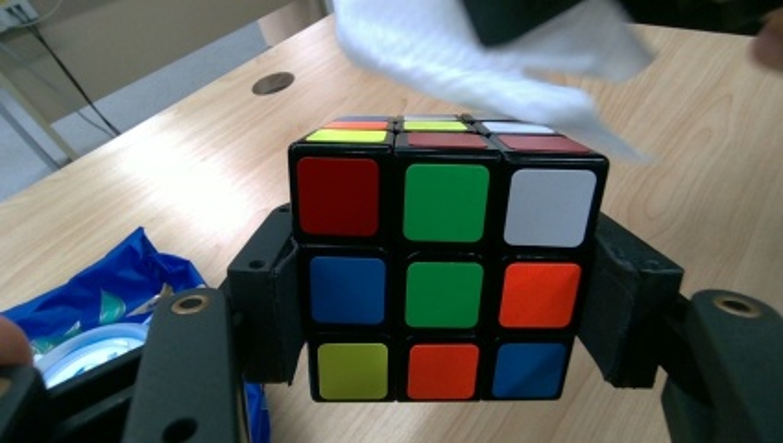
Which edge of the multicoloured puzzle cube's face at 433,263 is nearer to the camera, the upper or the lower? The upper edge
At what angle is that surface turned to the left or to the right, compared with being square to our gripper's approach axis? 0 degrees
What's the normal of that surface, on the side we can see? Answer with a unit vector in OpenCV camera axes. [0.00, 0.27, -0.96]
